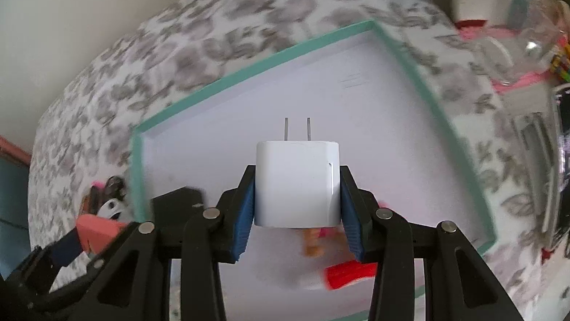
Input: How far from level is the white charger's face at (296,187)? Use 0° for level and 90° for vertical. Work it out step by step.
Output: Normal (right, down, forward): x=-0.08, y=-0.15, z=-0.98
Up: x=-0.25, y=-0.22, z=-0.94
Result: 11°
